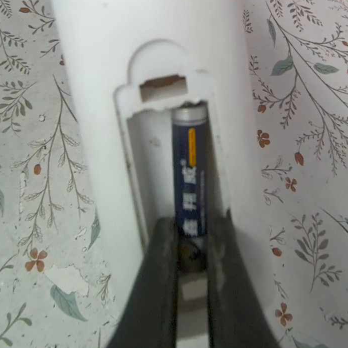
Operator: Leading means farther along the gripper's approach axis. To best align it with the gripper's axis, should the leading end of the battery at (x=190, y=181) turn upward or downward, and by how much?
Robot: Turn it down by 71°.
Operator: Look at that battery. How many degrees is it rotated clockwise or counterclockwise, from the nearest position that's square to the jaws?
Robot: CCW by 1°.
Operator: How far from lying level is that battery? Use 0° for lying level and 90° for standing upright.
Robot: 43°.
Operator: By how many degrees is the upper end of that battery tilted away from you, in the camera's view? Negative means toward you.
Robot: -29
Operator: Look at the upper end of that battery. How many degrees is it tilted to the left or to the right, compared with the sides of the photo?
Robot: Left by 1°.
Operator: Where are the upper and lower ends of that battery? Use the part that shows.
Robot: (x=188, y=104) and (x=193, y=272)
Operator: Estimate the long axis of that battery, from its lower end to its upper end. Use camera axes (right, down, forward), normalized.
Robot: [-0.04, -0.89, -0.45]
